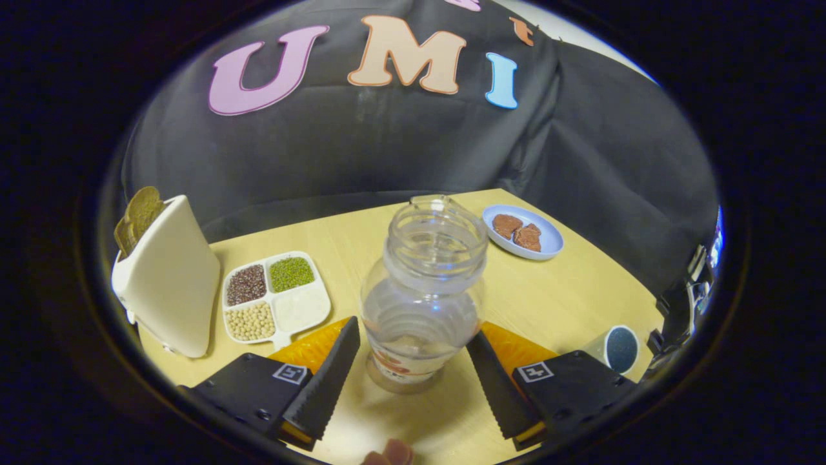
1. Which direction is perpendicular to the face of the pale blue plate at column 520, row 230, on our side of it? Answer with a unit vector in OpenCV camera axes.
[0.11, -0.78, -0.61]
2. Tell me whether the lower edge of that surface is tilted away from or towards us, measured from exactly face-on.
Towards us.
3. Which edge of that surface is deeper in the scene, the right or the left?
The right edge.
